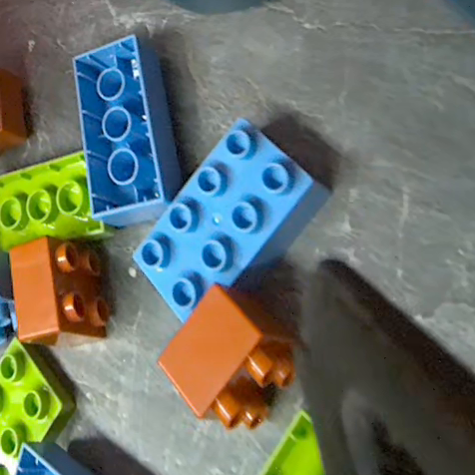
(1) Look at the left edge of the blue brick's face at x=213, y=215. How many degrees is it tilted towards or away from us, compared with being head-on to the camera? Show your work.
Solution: Normal (right, down, forward): (-0.37, -0.14, -0.92)
Result: away from us by 23°
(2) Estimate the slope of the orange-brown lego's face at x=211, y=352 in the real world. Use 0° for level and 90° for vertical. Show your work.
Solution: Normal (right, down, forward): (-0.38, -0.15, -0.91)
Up: (-0.38, -0.12, -0.92)
Result: 2°
